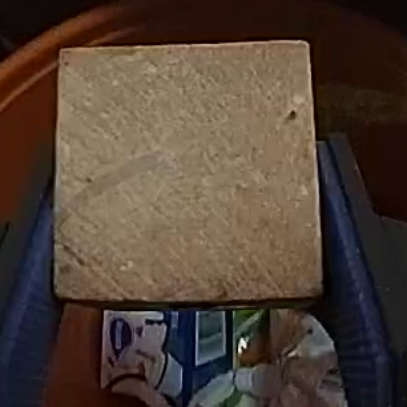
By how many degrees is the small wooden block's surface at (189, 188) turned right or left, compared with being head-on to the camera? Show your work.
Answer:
Normal (right, down, forward): [-0.04, -0.20, -0.98]
Result: Left by 3°.
